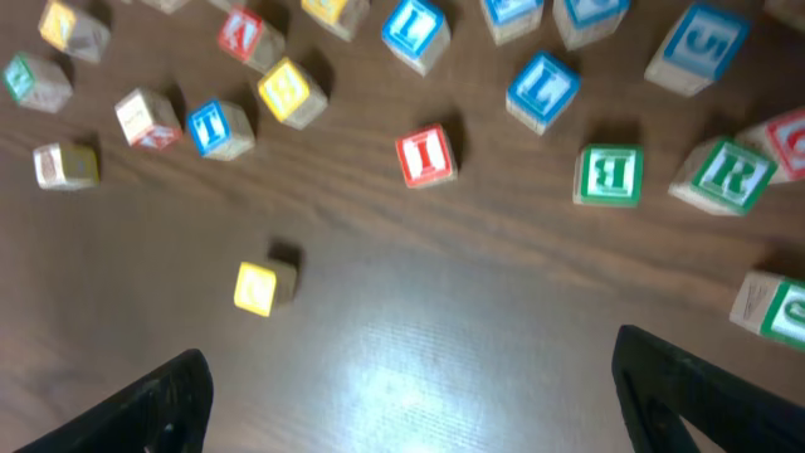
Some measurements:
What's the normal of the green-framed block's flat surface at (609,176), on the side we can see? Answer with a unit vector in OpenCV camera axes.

x=-0.27, y=0.03, z=-0.96

